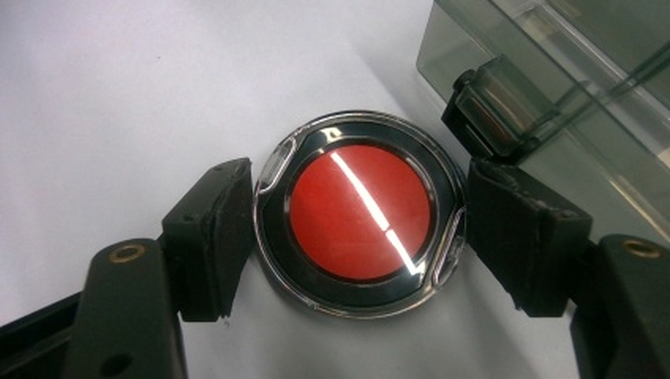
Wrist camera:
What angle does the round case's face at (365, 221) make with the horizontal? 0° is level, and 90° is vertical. 5 deg.
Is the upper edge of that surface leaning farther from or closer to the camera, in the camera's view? Farther from the camera.
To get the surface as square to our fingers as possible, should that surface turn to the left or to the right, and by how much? Turn it to the right by 2 deg.
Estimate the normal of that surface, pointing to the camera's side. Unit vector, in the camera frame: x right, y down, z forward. [-0.03, -0.28, -0.96]
